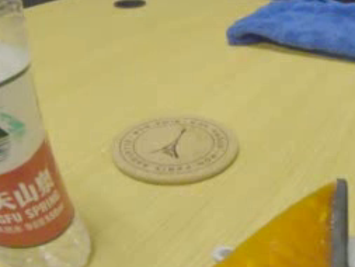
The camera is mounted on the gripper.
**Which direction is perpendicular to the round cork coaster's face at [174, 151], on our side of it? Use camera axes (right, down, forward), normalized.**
x=-0.12, y=-0.84, z=-0.53

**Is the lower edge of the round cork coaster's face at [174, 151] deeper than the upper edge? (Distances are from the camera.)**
No.

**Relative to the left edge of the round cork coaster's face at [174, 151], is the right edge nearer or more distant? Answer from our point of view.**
Nearer.

